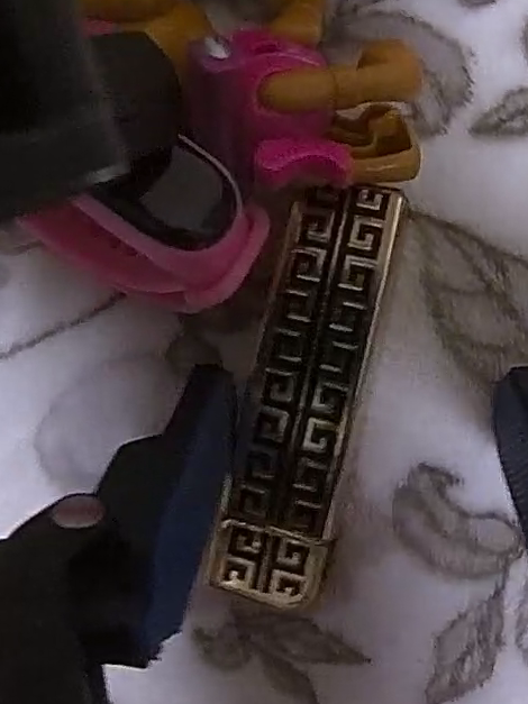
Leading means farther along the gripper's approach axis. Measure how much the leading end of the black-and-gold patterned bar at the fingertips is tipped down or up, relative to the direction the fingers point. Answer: up by 63 degrees
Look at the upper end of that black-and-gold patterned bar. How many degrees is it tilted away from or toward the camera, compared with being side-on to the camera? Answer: toward the camera by 5 degrees
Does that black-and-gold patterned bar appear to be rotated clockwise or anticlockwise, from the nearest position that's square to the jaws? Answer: clockwise
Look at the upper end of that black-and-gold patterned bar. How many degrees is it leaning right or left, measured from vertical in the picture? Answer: right by 12 degrees
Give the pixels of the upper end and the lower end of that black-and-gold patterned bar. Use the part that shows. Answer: <352, 177> and <260, 611>
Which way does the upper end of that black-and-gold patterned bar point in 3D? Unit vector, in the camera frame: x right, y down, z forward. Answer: x=0.22, y=-0.98, z=-0.03
